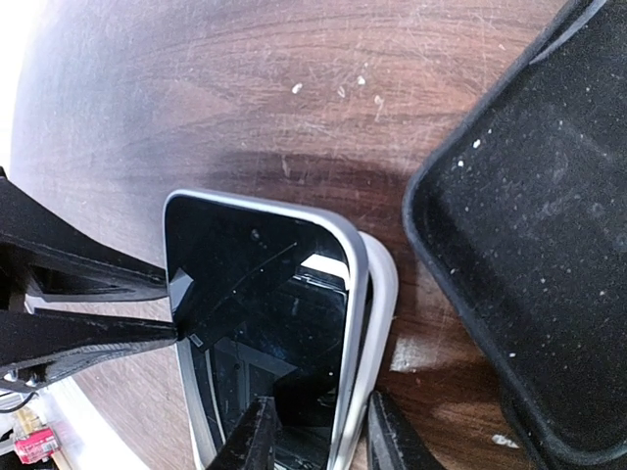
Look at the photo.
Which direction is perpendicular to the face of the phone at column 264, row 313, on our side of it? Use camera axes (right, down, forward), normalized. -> (-0.51, 0.18, -0.84)
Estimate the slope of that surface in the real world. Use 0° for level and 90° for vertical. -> 4 deg
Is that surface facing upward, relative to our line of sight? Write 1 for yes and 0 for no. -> 0
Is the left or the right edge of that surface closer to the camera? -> The right edge
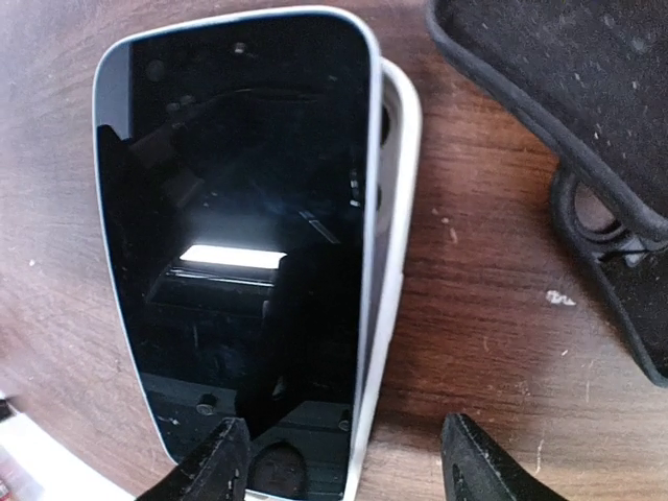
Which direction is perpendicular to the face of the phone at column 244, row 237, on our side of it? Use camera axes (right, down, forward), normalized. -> (-0.18, 0.31, -0.93)
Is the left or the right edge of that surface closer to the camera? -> The right edge
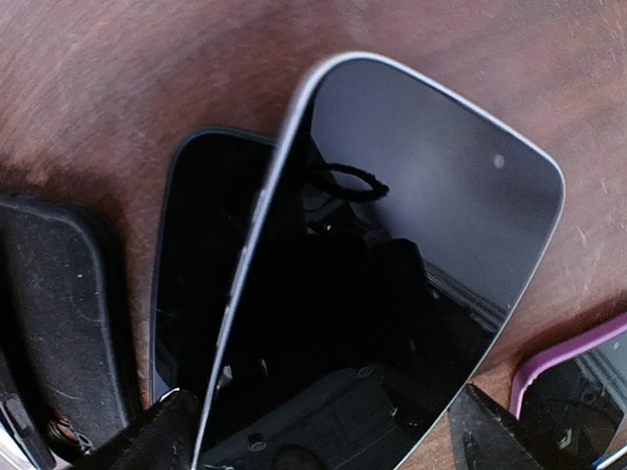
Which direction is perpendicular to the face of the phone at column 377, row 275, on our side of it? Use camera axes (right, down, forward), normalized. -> (0.04, 0.27, -0.96)
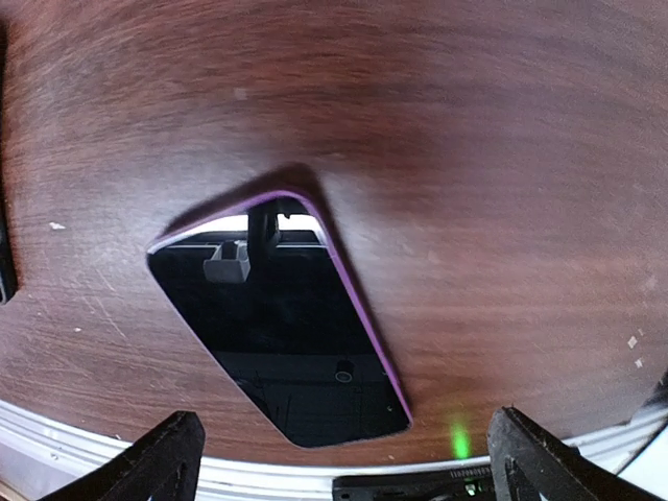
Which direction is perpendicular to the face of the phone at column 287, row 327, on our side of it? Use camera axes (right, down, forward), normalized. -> (-0.02, 0.49, -0.87)
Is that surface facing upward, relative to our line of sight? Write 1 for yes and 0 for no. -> 0
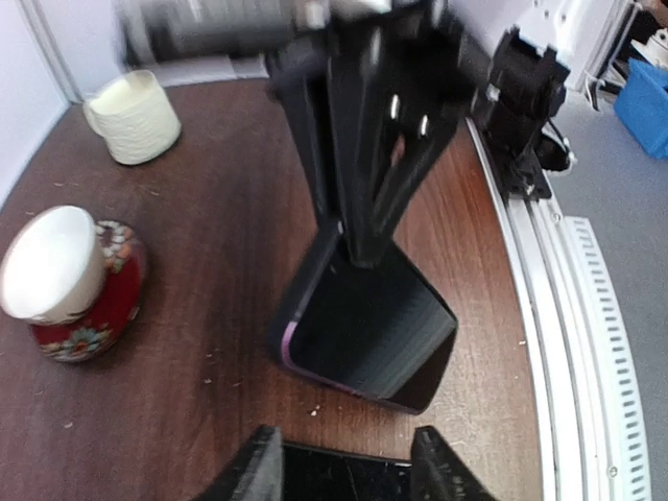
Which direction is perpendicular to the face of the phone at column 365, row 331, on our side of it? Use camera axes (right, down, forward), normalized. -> (0.72, 0.11, -0.69)
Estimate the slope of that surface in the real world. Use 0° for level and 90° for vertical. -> 59 deg
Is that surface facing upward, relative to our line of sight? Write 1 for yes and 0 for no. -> 0
